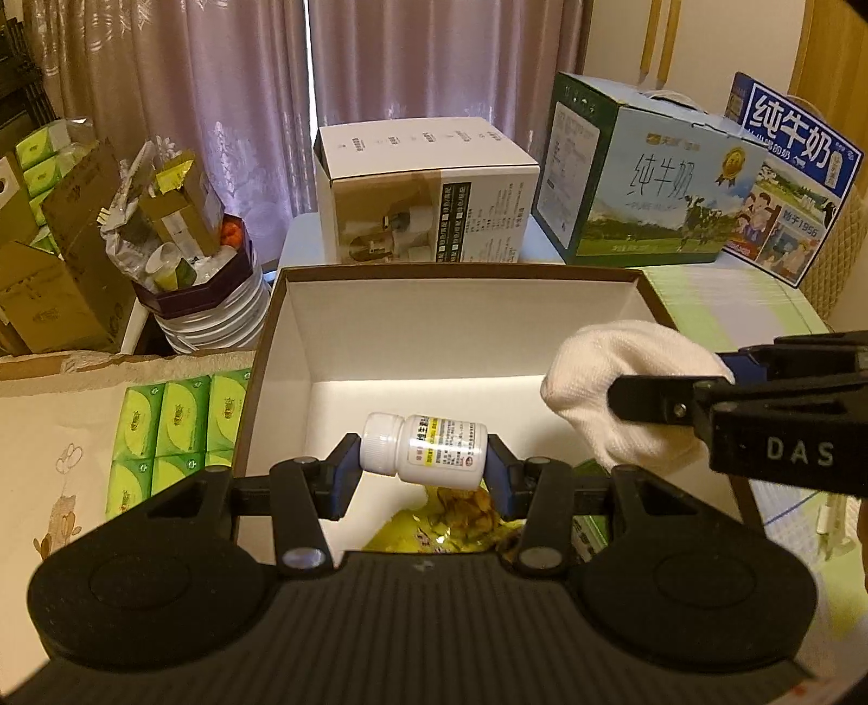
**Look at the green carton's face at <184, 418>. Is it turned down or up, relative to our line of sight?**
up

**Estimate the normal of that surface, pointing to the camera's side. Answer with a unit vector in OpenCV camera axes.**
(0.04, -0.64, -0.77)

